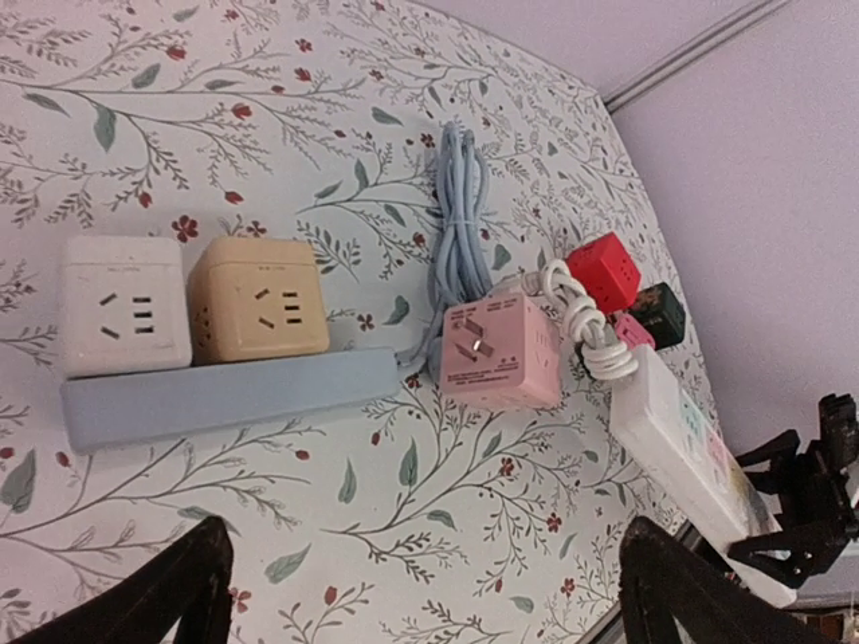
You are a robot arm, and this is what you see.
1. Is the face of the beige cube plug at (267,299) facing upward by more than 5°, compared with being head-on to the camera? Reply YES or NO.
YES
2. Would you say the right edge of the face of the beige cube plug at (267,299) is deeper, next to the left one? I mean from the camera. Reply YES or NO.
YES
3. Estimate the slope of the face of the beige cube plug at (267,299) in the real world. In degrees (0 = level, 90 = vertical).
5°
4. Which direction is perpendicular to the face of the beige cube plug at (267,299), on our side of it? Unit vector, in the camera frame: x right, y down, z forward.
(0.66, -0.28, -0.70)
